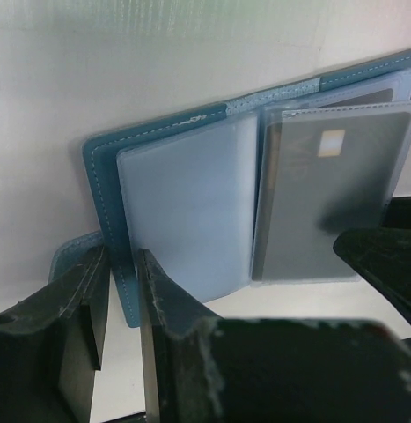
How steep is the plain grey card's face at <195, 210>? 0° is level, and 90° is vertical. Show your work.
Normal (right, down, forward): (0.46, 0.47, -0.75)
Up: (0.46, 0.47, -0.76)
Result: 0°
